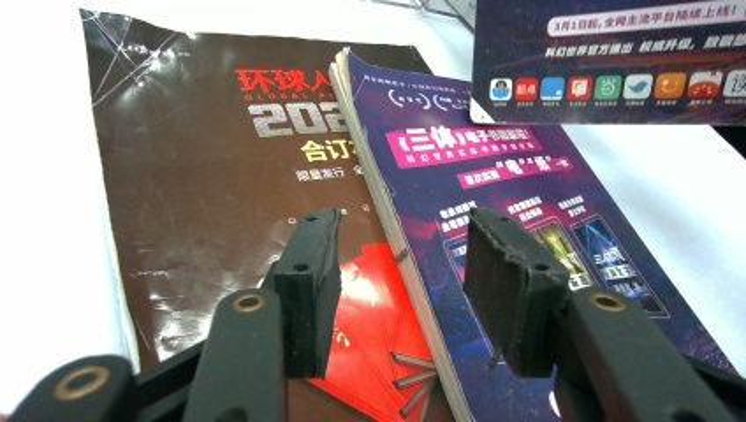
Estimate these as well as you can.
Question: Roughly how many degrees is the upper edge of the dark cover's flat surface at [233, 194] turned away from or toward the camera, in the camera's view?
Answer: 35 degrees away

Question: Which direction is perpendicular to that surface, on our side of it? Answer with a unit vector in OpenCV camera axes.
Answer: x=0.36, y=-0.54, z=-0.76

